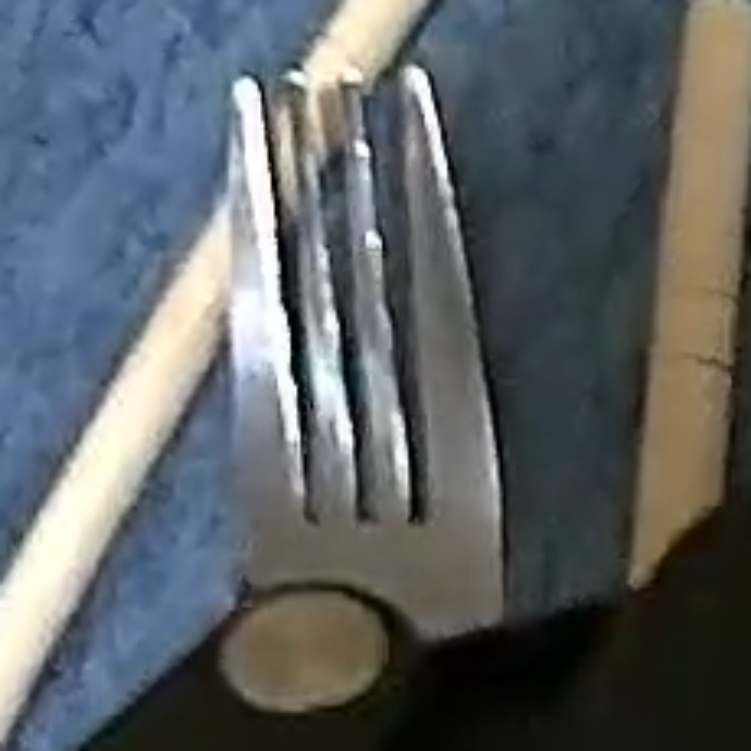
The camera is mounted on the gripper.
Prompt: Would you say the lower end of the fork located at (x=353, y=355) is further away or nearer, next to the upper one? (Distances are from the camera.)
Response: Nearer.

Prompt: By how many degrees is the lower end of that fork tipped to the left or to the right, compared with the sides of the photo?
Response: 2° to the right.

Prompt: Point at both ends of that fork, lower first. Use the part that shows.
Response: (x=371, y=640) and (x=349, y=69)

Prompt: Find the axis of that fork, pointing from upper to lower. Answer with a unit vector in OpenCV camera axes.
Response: [0.01, 0.97, -0.25]

